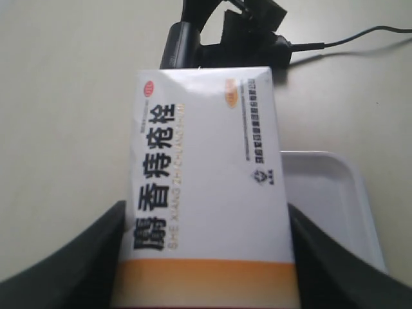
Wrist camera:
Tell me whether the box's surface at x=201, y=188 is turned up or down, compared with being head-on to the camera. Up.
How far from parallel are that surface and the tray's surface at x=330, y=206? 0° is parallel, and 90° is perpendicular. 12 deg.
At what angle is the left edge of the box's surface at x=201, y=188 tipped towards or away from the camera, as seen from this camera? 0 deg.
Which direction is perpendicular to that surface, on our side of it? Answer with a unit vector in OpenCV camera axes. [0.02, -0.44, -0.90]
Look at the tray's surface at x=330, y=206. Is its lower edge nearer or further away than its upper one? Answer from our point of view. Nearer.
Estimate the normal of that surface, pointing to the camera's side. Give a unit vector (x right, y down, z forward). [-0.15, -0.56, -0.82]
